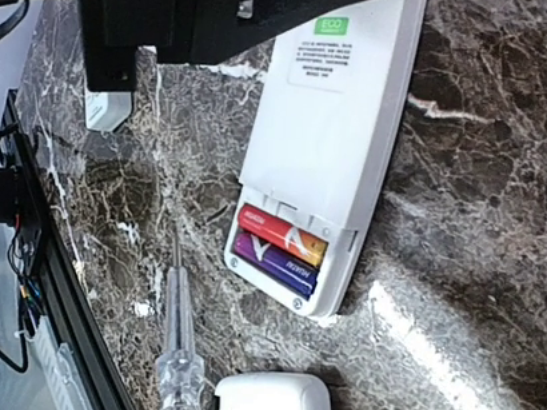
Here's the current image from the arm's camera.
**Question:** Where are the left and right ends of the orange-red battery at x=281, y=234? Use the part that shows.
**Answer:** x=239, y=212 and x=323, y=257

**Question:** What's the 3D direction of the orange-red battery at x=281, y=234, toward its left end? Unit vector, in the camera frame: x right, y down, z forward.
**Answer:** (-0.69, -0.32, 0.65)

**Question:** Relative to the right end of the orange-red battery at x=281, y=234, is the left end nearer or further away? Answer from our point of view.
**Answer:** Further away

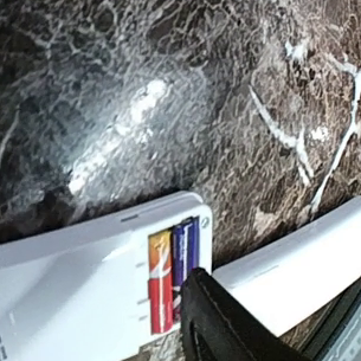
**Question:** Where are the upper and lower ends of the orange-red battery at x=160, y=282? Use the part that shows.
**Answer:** x=158, y=231 and x=161, y=333

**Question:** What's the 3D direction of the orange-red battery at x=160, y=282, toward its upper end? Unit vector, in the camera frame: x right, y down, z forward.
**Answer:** (-0.05, -0.94, -0.35)

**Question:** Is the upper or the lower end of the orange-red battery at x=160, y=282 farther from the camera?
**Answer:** Lower

